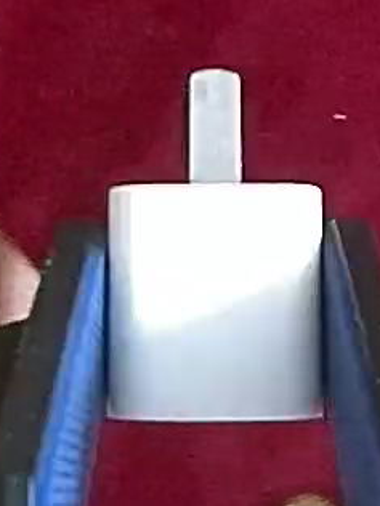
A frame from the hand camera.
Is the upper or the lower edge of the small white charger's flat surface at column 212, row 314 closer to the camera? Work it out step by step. Normal (right, down, forward): [0.03, 0.10, -0.99]
Result: The upper edge.
